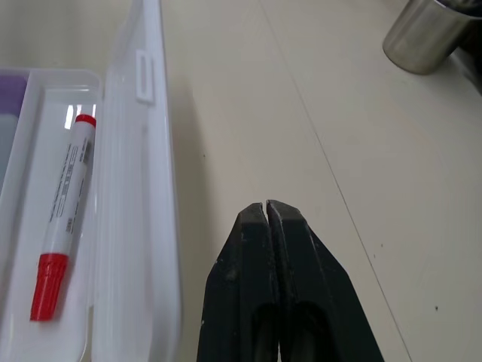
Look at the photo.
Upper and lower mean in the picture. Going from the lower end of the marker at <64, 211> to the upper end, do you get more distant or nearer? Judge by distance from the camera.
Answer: More distant.
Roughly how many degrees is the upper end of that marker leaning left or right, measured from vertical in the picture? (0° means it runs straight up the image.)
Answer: 14 deg right.
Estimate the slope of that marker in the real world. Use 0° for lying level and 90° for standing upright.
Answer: 1 deg.
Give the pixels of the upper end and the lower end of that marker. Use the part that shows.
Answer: <89, 115> and <37, 321>
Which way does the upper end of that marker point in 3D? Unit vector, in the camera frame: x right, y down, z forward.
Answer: x=-0.05, y=-0.88, z=0.47
